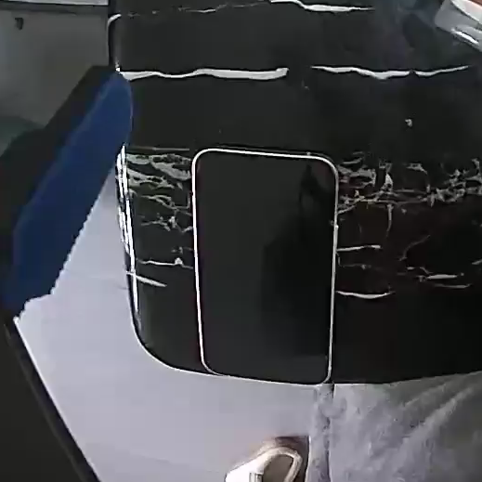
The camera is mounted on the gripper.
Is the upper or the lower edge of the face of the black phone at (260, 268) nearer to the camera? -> the upper edge
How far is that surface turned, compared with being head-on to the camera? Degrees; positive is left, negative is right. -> 9
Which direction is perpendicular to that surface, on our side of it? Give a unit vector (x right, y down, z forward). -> x=-0.18, y=0.42, z=-0.89
